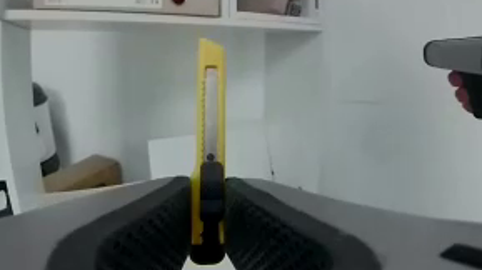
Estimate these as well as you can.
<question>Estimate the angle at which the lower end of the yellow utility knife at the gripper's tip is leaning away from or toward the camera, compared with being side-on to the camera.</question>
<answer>Toward by 4 degrees.</answer>
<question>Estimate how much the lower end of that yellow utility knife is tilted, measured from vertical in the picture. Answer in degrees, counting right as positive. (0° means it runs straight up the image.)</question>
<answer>-1</answer>
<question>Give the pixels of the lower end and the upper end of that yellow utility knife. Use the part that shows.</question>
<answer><207, 264> and <212, 39></answer>
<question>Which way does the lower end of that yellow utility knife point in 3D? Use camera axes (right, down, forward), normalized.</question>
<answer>x=0.01, y=0.99, z=-0.10</answer>
